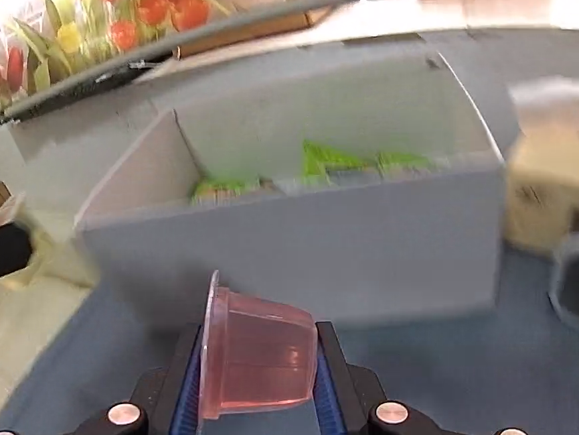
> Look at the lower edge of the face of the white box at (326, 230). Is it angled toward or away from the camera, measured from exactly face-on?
Away.
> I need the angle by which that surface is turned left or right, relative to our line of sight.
Left by 5 deg.
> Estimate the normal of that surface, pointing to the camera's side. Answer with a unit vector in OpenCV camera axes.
(-0.14, 0.62, -0.78)
